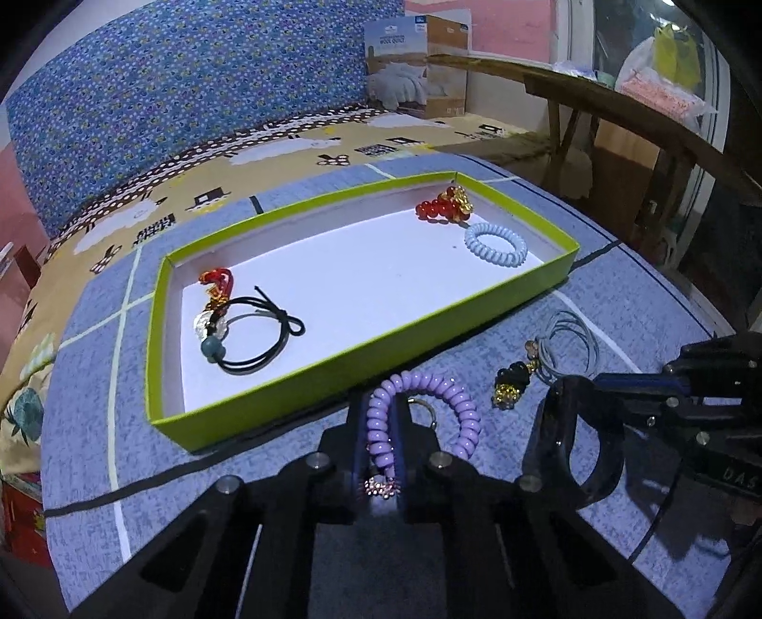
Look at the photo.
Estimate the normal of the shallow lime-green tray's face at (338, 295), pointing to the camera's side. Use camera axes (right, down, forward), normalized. [-0.02, -0.70, -0.72]
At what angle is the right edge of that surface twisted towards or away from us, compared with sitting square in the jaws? Towards us by 3 degrees.
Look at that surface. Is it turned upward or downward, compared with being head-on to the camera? Upward.
